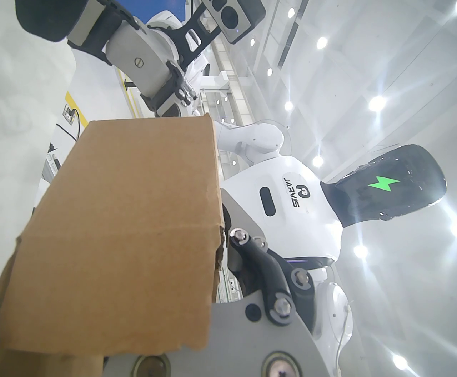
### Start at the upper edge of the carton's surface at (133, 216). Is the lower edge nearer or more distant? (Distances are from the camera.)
nearer

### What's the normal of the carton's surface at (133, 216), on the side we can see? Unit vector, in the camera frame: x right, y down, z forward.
x=0.08, y=-0.62, z=-0.78

